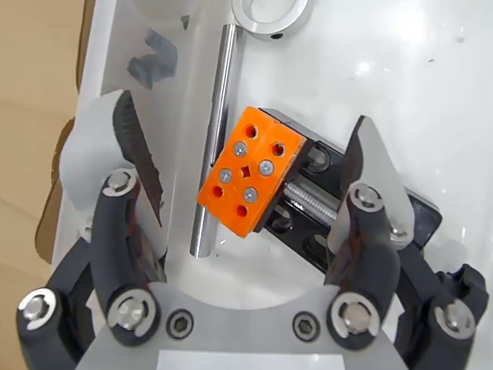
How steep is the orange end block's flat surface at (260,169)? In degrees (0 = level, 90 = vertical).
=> 2°
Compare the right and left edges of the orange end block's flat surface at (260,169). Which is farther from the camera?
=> The left edge
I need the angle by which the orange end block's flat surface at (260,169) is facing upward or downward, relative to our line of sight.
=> Downward by 3°
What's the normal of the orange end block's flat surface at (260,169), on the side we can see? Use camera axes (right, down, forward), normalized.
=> [-0.35, 0.10, -0.93]
